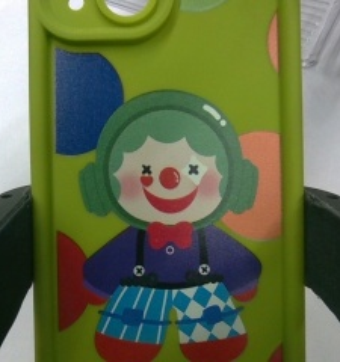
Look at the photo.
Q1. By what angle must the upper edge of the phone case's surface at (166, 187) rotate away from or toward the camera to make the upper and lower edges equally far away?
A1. turn it 1 degree away from the camera

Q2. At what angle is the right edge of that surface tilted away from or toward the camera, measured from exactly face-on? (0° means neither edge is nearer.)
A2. 6 degrees away

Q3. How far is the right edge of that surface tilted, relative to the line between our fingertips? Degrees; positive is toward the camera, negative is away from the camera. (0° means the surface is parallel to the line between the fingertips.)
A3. -1

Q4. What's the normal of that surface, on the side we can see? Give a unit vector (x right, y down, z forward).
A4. (0.11, 0.00, -0.99)

